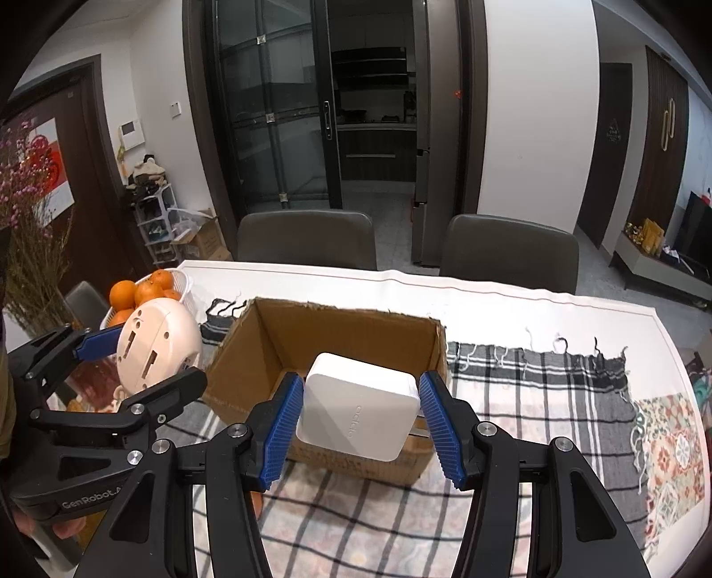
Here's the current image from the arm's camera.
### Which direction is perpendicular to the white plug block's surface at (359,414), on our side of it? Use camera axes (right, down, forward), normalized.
(-0.07, 0.20, -0.98)

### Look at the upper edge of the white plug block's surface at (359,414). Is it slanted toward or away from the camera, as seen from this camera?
Toward the camera

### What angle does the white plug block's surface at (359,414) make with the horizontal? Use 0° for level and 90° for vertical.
63°

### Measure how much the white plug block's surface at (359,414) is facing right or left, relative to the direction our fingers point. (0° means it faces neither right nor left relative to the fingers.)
3° left

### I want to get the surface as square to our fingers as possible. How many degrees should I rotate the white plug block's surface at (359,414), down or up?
Turn it 1° up

